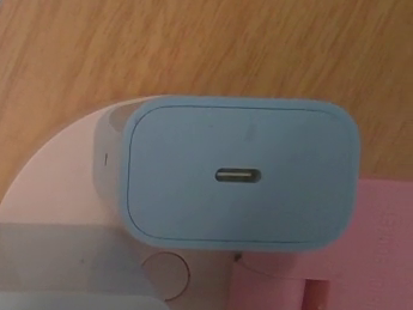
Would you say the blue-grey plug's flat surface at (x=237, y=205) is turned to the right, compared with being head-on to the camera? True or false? true
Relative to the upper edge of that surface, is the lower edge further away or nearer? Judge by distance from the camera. further away
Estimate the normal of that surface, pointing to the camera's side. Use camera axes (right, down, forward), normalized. x=0.34, y=0.12, z=-0.93
